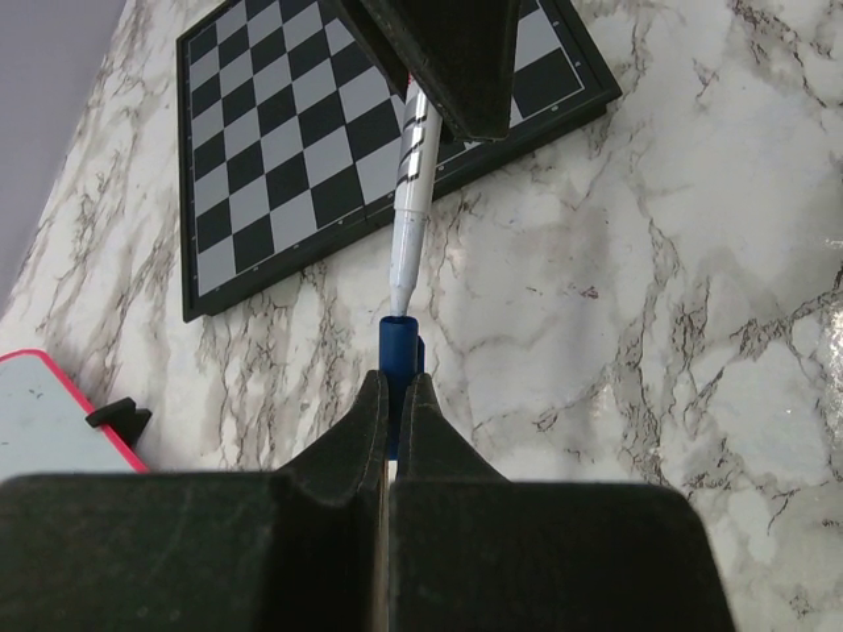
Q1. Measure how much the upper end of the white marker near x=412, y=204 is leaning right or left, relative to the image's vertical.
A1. 7° right

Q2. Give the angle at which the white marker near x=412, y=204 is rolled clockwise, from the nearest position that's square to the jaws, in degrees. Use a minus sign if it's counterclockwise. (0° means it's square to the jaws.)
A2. 10

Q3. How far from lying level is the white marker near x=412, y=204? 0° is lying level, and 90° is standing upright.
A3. 24°

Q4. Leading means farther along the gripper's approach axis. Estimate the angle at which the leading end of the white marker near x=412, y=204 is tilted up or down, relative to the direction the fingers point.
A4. 52° up

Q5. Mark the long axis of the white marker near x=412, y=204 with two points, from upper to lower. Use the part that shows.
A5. x=427, y=81 and x=398, y=316

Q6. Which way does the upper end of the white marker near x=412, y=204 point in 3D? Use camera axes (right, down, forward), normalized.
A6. x=0.13, y=-0.97, z=-0.20

